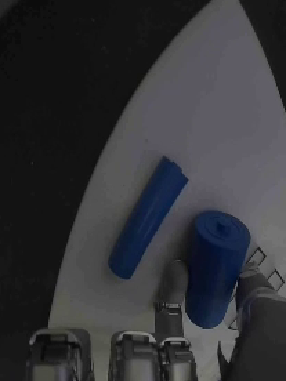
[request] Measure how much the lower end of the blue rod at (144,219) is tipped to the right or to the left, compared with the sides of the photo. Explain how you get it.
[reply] Ends: lower (115,275); upper (177,164)
Result: 29° to the left
